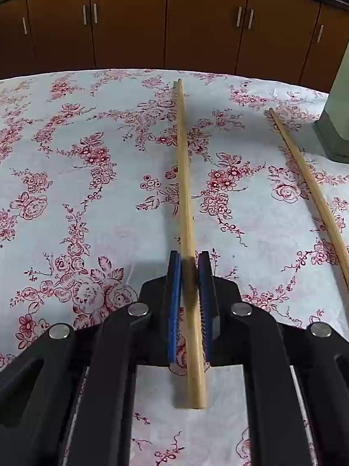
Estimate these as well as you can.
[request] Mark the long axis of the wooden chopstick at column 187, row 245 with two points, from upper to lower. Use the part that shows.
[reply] column 178, row 79 and column 198, row 408
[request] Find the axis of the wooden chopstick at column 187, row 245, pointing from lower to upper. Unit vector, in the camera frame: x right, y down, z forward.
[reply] [-0.02, -0.87, 0.49]
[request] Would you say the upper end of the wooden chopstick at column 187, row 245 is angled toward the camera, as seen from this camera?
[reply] No
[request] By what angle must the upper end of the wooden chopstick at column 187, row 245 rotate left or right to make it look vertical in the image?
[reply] Turn it 3° right
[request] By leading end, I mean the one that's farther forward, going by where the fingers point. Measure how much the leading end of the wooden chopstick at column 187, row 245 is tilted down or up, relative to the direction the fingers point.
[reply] 37° up
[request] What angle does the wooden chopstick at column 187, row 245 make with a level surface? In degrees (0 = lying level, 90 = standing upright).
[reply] 1°
